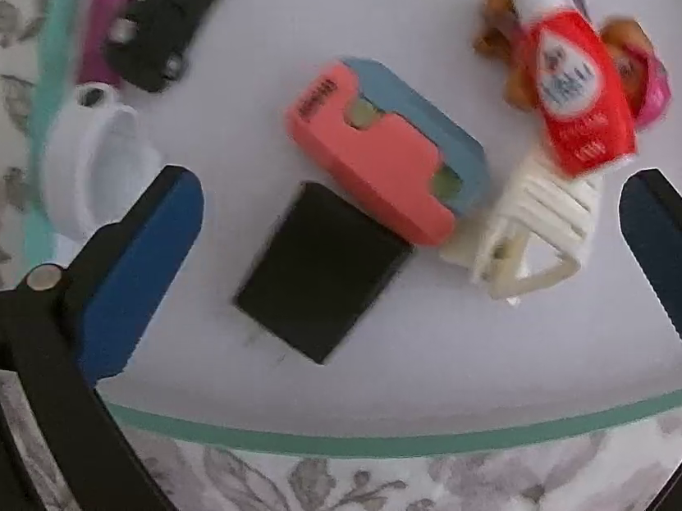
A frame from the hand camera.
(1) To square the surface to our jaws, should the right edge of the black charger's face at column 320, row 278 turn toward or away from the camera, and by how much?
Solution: Turn it 2 degrees away from the camera
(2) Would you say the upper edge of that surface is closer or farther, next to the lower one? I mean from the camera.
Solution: Closer
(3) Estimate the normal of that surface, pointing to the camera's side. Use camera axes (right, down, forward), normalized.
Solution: (-0.16, 0.15, -0.97)
